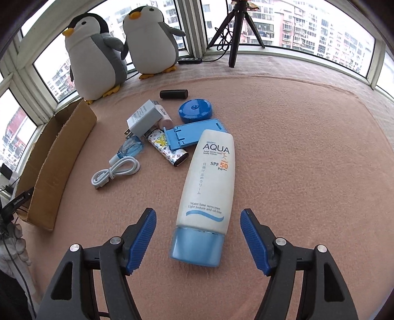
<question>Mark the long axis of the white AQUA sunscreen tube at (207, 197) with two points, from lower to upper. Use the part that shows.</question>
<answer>(195, 264) and (218, 130)</answer>
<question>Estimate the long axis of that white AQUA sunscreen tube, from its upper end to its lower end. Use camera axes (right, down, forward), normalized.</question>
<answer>(-0.18, 0.82, -0.54)</answer>
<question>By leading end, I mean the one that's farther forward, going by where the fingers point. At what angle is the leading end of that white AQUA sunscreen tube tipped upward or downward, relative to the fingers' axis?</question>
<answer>up by 46 degrees</answer>
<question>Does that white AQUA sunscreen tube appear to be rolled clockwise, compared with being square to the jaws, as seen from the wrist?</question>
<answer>yes</answer>
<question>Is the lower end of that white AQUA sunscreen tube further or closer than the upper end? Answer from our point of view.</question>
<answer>closer</answer>
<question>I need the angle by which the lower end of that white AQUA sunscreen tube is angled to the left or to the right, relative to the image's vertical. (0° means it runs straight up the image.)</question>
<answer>left by 10 degrees</answer>
